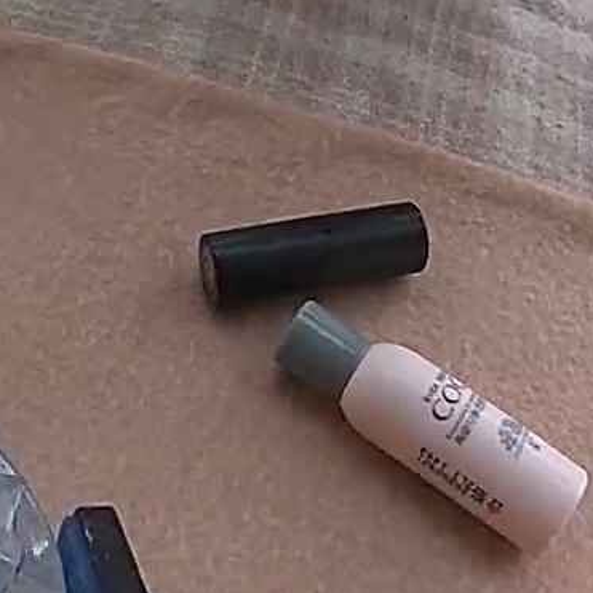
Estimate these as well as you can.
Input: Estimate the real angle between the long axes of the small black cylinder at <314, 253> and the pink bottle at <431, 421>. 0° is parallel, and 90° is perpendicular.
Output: 52°.
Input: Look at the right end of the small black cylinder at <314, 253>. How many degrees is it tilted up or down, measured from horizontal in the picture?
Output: Up by 10°.
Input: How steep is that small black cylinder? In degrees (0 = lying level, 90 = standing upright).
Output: 1°.
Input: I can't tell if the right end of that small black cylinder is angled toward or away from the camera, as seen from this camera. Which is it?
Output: Away from the camera.
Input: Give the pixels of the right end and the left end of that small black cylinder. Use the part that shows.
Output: <427, 234> and <200, 273>
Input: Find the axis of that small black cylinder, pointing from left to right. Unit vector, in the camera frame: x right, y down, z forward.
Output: x=0.94, y=-0.16, z=0.32
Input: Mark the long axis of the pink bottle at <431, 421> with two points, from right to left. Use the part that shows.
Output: <569, 519> and <289, 325>
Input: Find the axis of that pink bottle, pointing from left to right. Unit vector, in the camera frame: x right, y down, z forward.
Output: x=0.82, y=0.52, z=-0.24
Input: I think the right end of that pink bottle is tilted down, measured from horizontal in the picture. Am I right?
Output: Yep.
